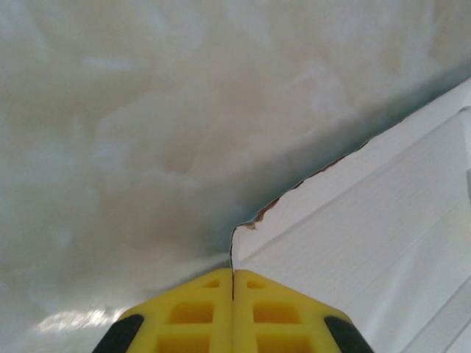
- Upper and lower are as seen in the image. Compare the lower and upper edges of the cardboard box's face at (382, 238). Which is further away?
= Lower.
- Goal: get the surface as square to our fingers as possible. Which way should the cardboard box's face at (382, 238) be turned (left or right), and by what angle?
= Turn it 31 deg left.
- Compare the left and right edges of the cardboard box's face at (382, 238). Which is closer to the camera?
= Left.
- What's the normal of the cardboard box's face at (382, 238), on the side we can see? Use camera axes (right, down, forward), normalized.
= x=0.51, y=0.16, z=-0.84
